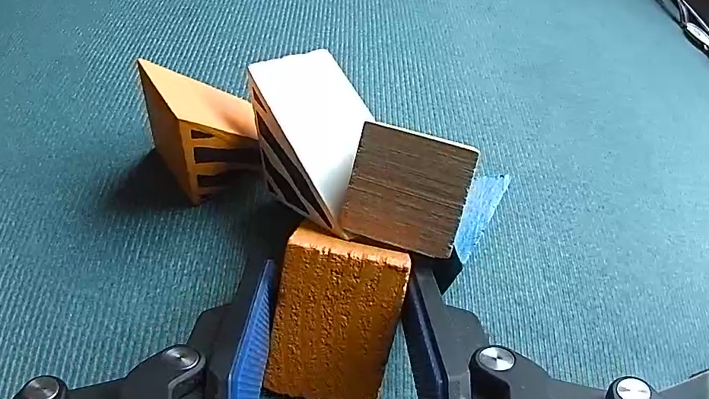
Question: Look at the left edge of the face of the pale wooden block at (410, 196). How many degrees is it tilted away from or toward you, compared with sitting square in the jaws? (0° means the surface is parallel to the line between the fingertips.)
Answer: Away by 10 degrees

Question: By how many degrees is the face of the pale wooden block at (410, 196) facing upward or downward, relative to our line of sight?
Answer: Down by 8 degrees

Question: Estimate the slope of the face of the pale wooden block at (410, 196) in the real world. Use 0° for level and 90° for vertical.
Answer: 46 degrees

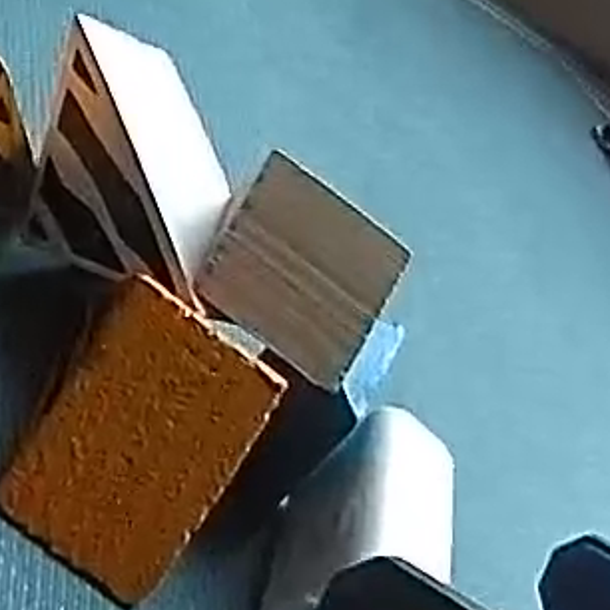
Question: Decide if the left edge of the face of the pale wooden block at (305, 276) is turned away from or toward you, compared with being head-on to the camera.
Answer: Toward

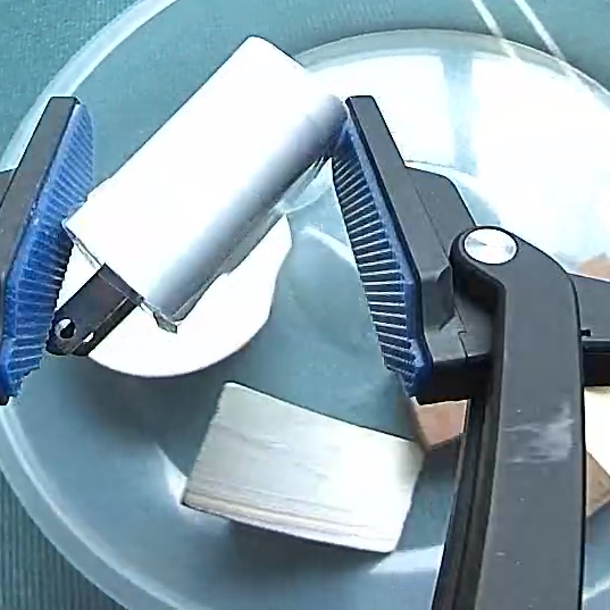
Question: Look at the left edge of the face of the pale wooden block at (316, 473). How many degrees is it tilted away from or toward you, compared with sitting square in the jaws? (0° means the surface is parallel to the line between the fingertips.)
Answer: Toward by 27 degrees

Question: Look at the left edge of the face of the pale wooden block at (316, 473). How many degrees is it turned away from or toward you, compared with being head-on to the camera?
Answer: Toward by 35 degrees

